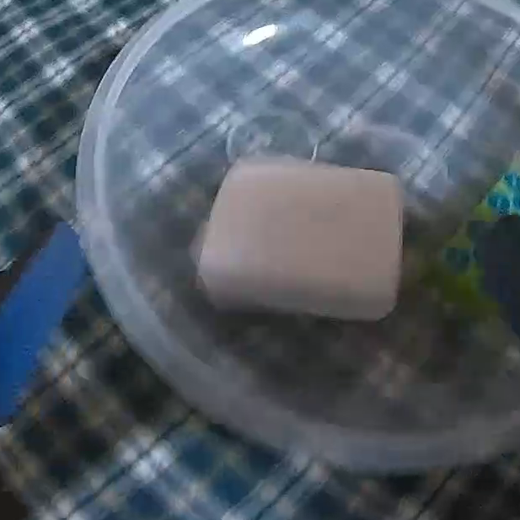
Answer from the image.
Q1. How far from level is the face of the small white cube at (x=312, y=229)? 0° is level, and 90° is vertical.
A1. 4 degrees

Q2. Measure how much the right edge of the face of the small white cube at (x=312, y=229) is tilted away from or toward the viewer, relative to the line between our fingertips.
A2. toward by 1 degree

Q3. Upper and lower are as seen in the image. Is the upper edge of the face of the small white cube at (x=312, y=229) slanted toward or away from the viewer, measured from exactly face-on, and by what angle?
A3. away by 25 degrees

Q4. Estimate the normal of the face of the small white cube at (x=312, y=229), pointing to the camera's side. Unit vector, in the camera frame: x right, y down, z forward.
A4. x=-0.05, y=-0.36, z=-0.93

